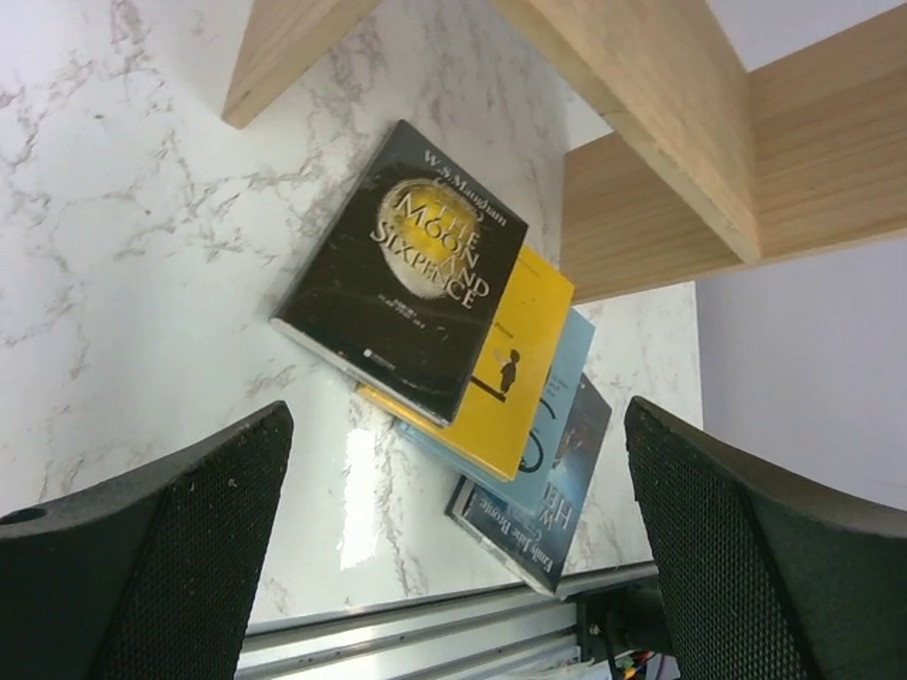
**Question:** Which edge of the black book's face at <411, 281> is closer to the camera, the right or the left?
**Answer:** the left edge

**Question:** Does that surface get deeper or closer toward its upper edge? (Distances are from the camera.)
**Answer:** deeper

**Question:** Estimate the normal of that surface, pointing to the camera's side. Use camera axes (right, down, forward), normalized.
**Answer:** (0.55, -0.25, -0.80)

